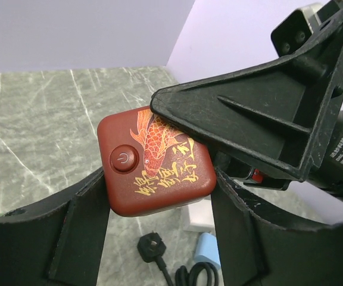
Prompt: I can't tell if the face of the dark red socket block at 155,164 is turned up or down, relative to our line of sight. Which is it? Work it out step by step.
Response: Normal (right, down, forward): (-0.04, -0.26, -0.97)
Result: Up.

